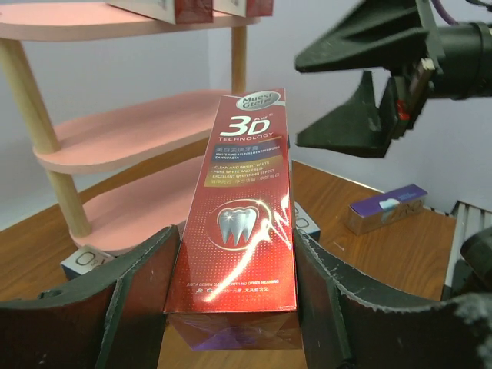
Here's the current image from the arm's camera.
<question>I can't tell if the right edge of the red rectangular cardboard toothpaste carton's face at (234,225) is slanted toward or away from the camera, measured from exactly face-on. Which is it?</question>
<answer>toward</answer>
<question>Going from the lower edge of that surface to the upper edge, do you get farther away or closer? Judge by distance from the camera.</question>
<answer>farther away</answer>
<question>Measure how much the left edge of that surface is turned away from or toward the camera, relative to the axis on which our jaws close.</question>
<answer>away by 9 degrees</answer>
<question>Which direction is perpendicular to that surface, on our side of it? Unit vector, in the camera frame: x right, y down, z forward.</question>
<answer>x=-0.16, y=-0.73, z=-0.67</answer>
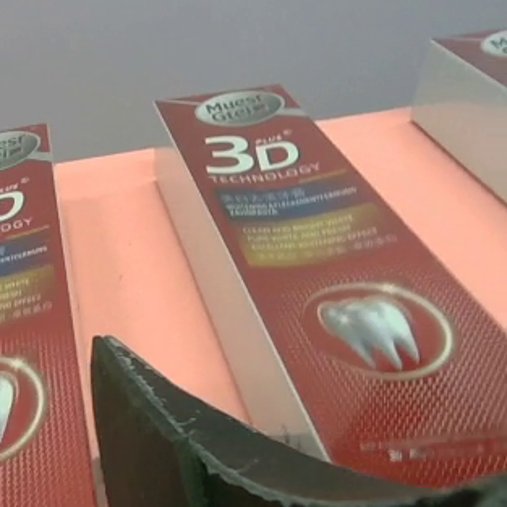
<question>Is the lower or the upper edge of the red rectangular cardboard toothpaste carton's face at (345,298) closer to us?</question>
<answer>lower</answer>
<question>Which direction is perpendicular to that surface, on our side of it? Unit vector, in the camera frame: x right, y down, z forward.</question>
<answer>x=0.06, y=-0.79, z=-0.60</answer>
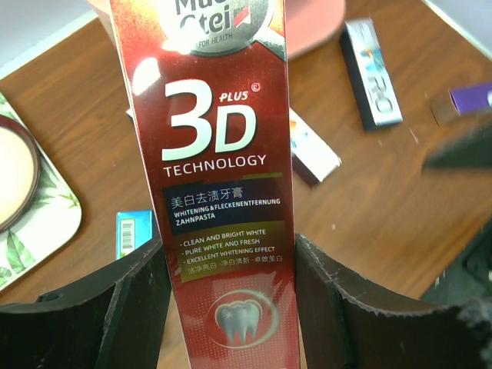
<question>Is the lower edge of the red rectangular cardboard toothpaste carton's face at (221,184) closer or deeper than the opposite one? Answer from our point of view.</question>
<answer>deeper</answer>
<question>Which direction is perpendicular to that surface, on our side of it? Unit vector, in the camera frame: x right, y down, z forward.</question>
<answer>x=0.08, y=0.31, z=-0.95</answer>
